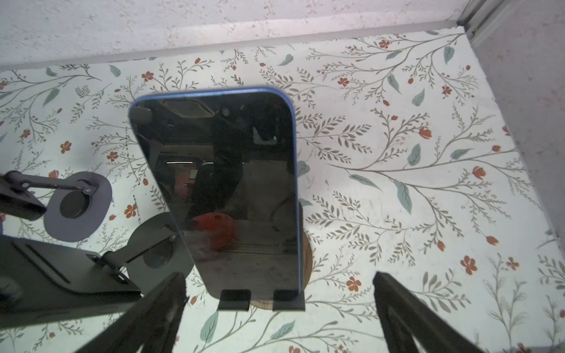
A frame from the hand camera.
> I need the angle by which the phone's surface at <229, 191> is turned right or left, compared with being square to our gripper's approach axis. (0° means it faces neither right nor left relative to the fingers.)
1° left.
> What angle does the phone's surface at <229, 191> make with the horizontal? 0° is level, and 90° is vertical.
53°.
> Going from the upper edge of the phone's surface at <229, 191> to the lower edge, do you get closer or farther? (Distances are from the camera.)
Farther.
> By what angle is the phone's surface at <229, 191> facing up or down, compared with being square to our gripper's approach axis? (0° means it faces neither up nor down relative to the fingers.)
9° down.
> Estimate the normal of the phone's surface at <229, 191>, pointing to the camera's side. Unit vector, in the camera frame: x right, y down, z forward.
(-0.02, 0.59, -0.81)
